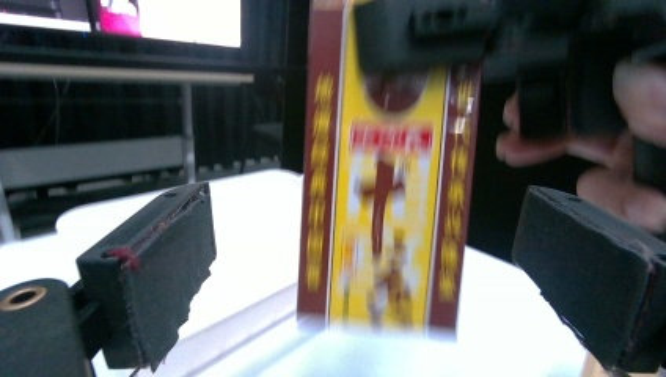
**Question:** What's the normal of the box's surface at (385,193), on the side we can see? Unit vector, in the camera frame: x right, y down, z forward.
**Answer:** (-0.12, 0.12, -0.98)

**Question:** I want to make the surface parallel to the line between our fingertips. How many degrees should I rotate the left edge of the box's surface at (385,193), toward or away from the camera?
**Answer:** Turn it toward the camera by 7 degrees

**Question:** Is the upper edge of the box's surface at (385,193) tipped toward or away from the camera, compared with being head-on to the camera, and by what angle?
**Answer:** Toward the camera by 8 degrees

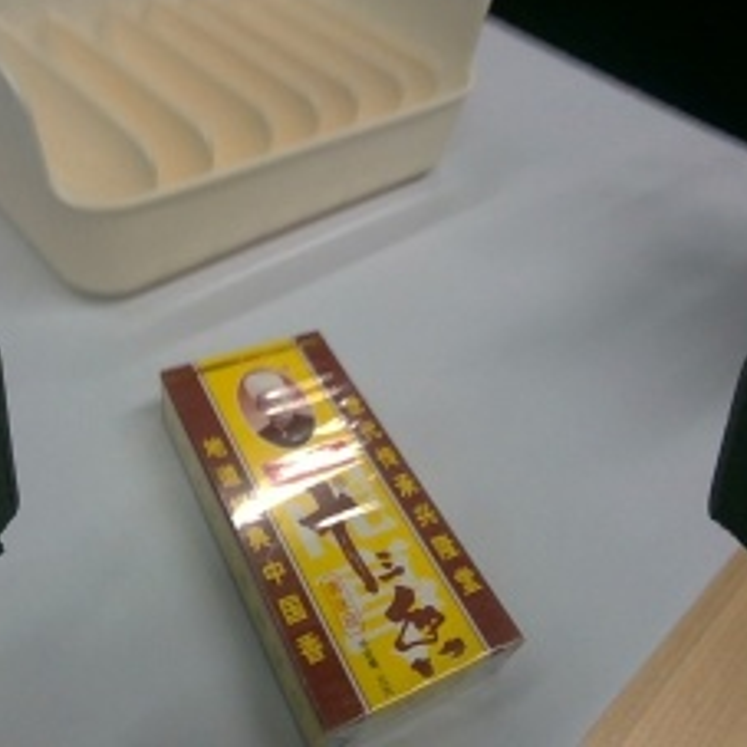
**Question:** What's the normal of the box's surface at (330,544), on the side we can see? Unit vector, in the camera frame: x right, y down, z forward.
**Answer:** (0.19, -0.67, -0.72)

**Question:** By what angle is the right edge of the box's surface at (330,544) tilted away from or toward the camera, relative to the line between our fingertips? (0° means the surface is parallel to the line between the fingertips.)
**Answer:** Away from the camera by 7 degrees

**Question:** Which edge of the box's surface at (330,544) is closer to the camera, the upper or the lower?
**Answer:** The lower edge

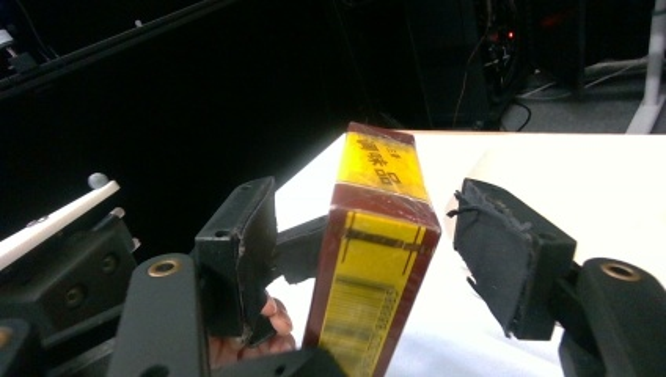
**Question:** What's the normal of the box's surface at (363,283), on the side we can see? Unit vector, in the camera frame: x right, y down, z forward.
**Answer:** (0.06, 0.47, -0.88)

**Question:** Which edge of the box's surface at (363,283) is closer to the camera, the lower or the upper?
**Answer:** The upper edge

